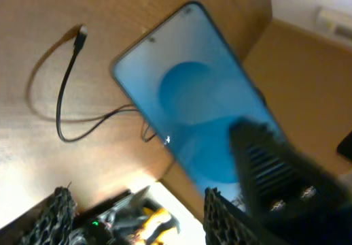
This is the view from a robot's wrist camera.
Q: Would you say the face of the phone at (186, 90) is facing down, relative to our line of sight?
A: Yes
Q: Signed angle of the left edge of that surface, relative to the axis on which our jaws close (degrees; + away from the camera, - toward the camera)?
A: 8
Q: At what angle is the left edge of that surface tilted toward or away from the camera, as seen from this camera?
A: 3° toward
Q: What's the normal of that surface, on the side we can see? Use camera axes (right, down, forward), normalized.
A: (0.01, 0.33, -0.94)
